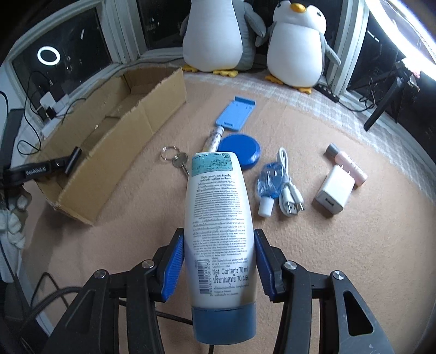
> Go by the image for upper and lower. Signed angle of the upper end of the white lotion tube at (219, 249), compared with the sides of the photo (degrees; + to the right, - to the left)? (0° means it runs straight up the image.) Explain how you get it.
Ends: upper (214, 151); lower (225, 344)
Result: -3
